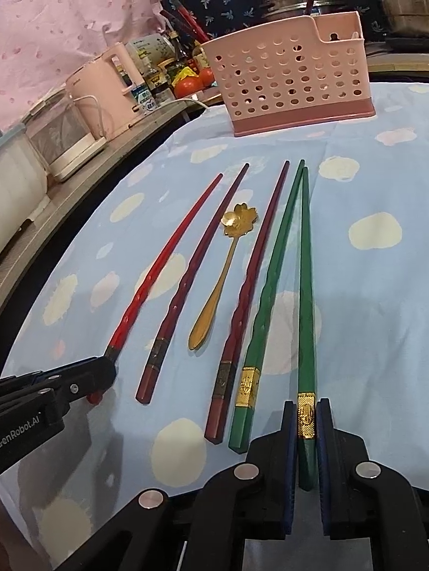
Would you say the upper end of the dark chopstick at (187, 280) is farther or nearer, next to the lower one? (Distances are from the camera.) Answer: farther
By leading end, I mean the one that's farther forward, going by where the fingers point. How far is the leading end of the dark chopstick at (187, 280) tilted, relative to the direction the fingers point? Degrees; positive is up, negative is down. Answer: 45
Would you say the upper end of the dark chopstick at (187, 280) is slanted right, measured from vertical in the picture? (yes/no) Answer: yes
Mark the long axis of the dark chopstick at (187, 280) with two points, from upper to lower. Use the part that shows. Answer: (248, 163) and (141, 403)
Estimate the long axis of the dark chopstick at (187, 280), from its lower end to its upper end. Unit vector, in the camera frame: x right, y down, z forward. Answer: (0.29, -0.77, 0.57)
